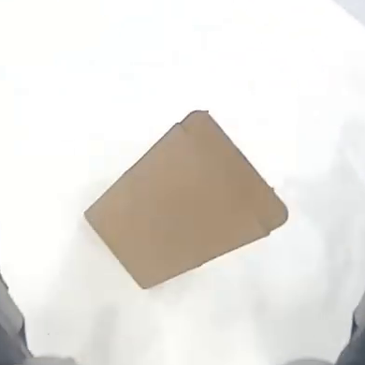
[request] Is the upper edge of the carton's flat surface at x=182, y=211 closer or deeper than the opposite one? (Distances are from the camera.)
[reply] closer
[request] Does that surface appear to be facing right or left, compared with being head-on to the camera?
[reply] left
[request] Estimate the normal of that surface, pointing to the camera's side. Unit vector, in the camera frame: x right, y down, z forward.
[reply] x=-0.57, y=0.51, z=-0.64
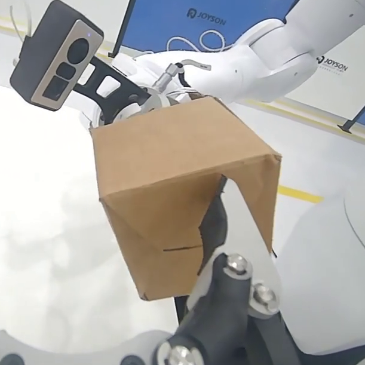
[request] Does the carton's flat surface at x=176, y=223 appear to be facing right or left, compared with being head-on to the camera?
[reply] right
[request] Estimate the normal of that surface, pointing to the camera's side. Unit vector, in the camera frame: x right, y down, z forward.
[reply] x=0.29, y=0.58, z=-0.76
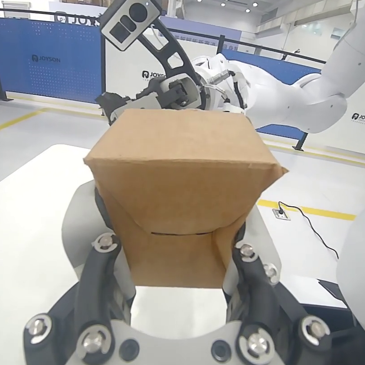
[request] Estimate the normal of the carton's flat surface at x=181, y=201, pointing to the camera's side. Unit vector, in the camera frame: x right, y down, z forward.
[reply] x=0.00, y=0.59, z=-0.81
